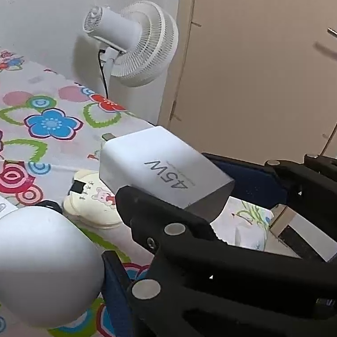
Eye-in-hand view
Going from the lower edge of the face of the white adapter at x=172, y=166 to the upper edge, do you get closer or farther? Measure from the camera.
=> Farther.
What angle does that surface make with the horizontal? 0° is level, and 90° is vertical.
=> 4°.
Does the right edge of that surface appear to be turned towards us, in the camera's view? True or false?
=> False.
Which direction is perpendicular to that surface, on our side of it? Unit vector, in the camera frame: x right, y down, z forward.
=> (0.22, -0.74, -0.63)
